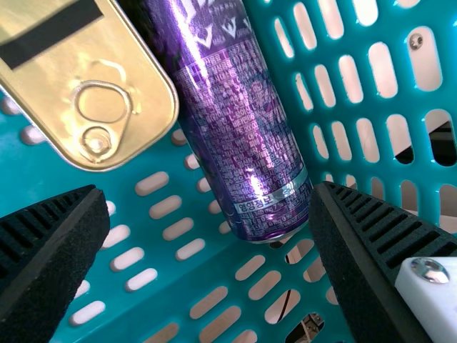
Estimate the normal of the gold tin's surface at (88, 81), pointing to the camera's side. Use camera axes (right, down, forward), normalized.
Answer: x=0.33, y=0.13, z=-0.94
